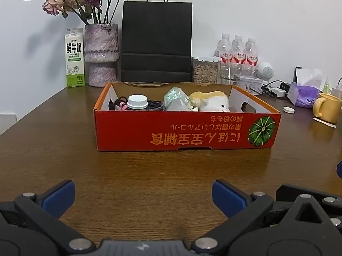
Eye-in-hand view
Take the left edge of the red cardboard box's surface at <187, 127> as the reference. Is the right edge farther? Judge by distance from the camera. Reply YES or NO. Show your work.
Normal (right, down, forward): (0.16, 0.45, -0.88)
Result: YES
